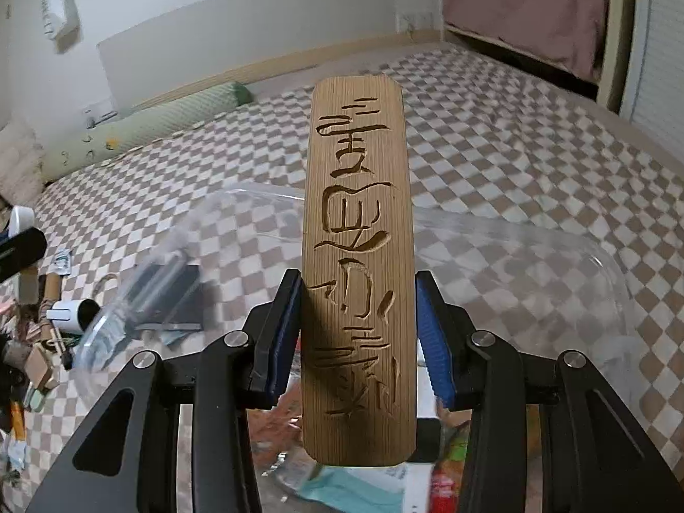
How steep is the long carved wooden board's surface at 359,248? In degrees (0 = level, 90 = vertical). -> 26°.
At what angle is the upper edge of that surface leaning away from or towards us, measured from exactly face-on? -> 14° away from us.
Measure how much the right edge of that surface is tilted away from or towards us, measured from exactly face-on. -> 1° towards us.
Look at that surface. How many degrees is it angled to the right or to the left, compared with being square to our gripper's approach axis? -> 2° to the left.
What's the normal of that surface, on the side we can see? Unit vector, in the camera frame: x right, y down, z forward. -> (-0.07, -0.21, -0.97)
